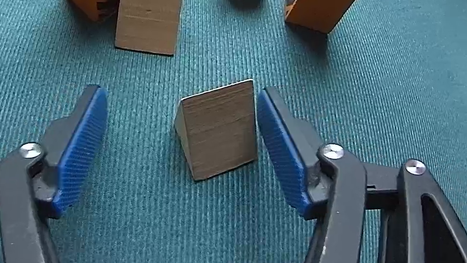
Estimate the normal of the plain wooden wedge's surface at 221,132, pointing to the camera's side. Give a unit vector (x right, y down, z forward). (0.43, 0.42, -0.80)
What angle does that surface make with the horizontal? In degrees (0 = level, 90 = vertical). 42°
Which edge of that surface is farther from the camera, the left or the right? the right edge
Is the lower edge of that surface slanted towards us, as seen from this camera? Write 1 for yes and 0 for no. 0
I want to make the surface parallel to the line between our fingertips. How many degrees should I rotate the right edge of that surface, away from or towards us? turn it towards us by 15°
